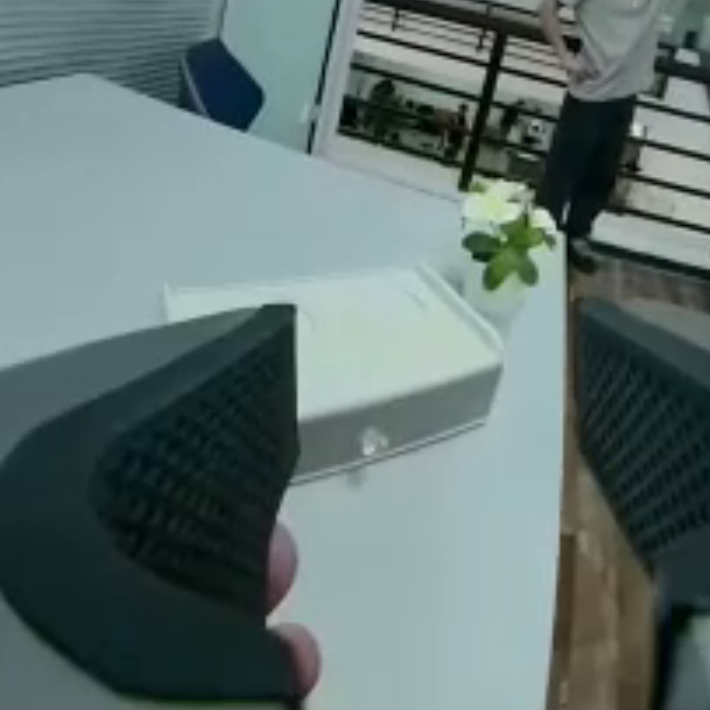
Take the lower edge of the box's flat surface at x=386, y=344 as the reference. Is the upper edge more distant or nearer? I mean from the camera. more distant
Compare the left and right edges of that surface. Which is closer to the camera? the left edge
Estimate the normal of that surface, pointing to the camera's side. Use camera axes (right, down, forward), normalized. [0.17, -0.71, -0.68]
